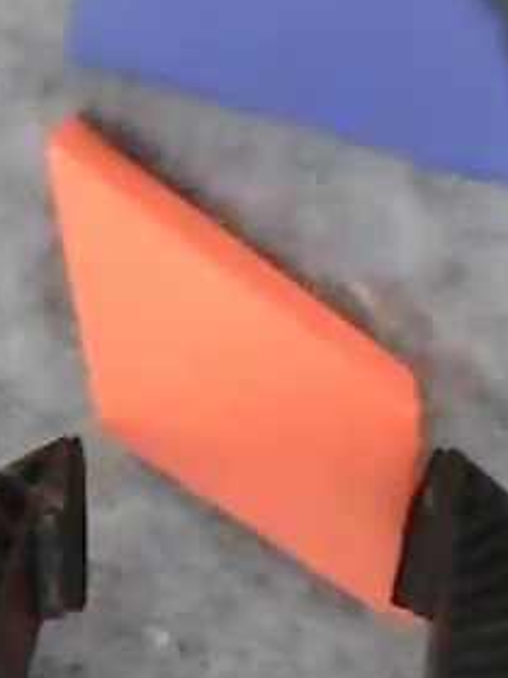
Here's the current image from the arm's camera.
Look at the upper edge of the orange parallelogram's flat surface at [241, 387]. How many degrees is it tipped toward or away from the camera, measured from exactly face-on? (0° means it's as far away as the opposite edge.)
toward by 37 deg
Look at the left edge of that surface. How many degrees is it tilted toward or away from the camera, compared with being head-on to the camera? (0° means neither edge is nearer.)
away by 5 deg
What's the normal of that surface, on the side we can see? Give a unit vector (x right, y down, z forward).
(-0.07, 0.57, -0.82)
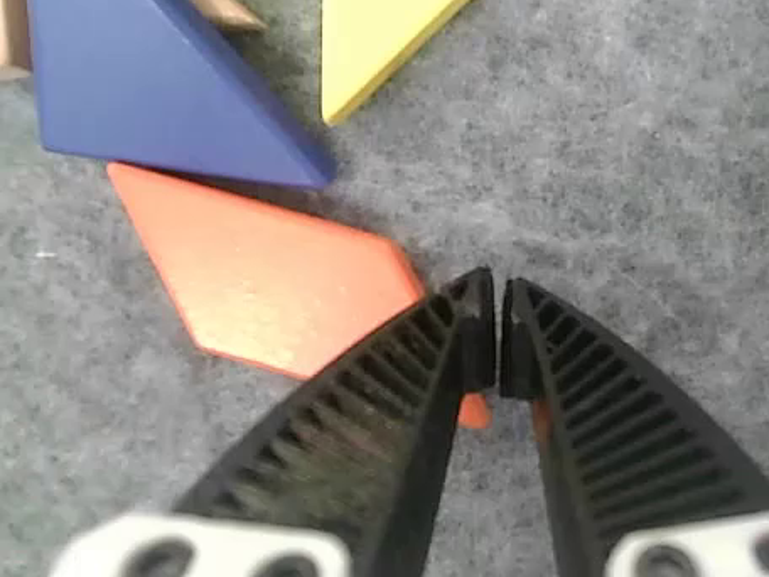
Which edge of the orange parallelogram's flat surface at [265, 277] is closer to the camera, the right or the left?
right
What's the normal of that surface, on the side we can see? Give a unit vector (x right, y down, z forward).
(-0.16, 0.14, -0.98)
